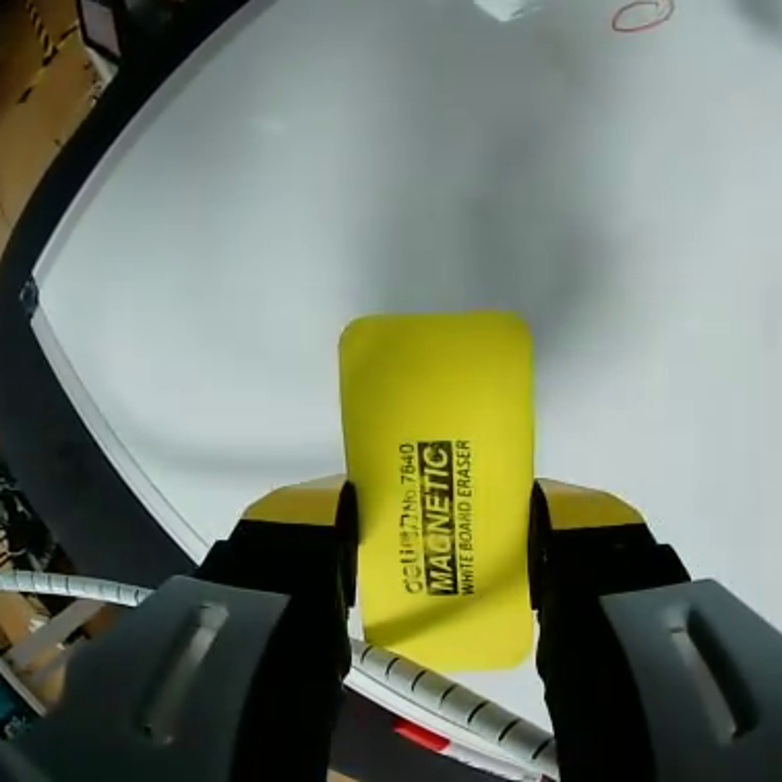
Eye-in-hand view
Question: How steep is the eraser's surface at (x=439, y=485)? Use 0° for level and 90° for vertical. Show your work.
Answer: Normal (right, down, forward): x=-0.14, y=0.05, z=-0.99
Up: x=-0.15, y=0.18, z=-0.97
Result: 7 degrees

